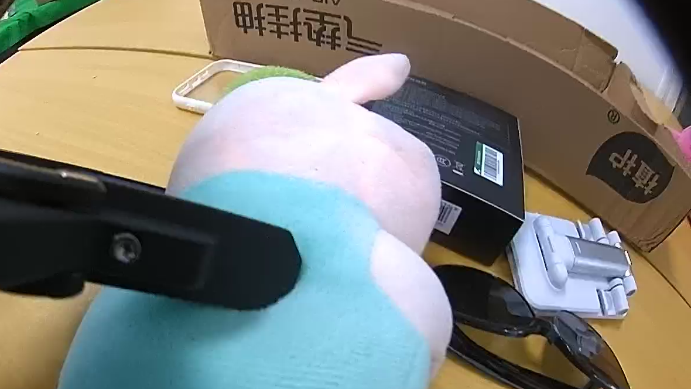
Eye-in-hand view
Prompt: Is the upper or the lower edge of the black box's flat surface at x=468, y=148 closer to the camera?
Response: lower

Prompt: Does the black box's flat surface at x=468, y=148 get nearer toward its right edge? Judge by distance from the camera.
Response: nope

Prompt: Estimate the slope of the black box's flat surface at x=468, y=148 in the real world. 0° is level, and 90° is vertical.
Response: 2 degrees

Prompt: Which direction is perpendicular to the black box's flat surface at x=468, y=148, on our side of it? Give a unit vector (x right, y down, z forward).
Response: [0.14, -0.69, -0.71]

